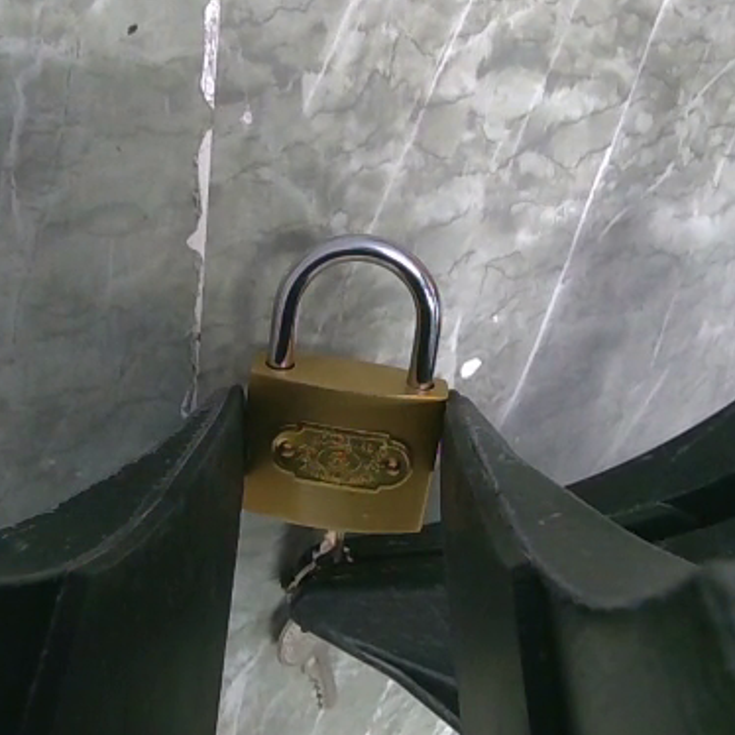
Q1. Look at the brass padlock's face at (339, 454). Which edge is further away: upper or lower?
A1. Lower.

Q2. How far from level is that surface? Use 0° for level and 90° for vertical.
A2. 44°.

